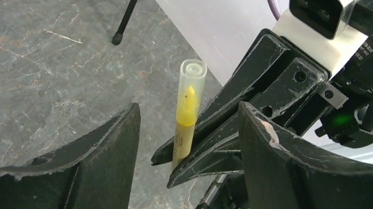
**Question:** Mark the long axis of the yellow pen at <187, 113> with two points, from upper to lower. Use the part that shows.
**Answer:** <195, 59> and <179, 170>

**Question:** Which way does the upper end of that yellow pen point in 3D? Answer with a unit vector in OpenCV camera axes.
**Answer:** [0.09, -0.66, -0.75]

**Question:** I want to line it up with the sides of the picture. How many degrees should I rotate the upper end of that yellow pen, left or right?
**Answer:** Turn it left by 8°

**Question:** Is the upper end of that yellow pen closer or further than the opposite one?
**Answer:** Closer

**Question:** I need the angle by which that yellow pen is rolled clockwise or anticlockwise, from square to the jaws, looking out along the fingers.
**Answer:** Clockwise by 6°

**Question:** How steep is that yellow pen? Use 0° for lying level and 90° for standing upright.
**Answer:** 55°

